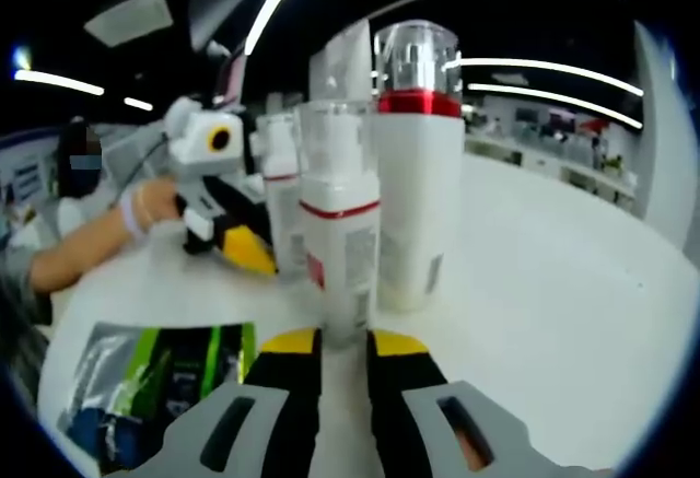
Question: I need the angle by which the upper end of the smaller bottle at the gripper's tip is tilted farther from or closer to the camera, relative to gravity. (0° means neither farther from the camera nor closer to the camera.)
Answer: 8 degrees farther

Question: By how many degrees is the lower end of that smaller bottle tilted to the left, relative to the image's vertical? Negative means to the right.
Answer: -4

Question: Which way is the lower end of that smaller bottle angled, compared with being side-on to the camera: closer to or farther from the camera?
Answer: farther

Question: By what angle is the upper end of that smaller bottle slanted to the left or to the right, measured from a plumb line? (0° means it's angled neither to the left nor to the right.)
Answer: 2 degrees left

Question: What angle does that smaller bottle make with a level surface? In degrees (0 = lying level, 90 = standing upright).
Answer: 82 degrees

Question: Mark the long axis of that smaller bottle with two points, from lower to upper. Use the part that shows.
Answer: 351,345 and 332,100

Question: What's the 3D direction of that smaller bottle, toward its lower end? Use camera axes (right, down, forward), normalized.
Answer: (0.06, 0.93, 0.36)

